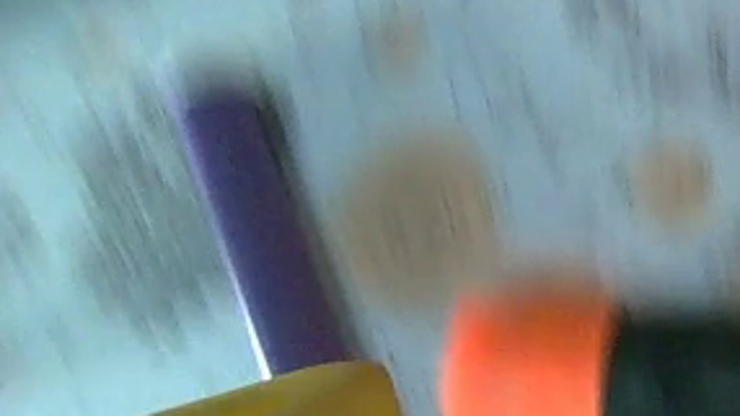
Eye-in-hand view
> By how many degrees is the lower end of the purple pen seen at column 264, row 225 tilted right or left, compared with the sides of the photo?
19° right
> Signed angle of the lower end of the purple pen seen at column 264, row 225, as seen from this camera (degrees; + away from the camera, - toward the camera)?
-19
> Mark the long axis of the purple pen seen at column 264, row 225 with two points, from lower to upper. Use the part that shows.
column 315, row 375 and column 214, row 75
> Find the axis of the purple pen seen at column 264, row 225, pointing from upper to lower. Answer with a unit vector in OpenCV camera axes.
[0.33, 0.89, -0.31]
